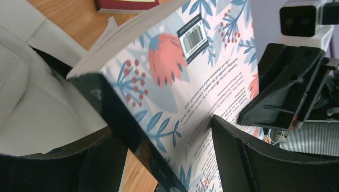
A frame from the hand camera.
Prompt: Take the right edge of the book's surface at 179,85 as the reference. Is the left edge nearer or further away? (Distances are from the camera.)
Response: nearer

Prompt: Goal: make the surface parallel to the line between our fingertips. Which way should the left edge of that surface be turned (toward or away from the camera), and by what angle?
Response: turn it 43° away from the camera

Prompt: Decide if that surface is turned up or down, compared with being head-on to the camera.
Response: down

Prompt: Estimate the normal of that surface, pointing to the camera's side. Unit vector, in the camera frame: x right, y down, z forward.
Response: [0.67, 0.19, -0.71]

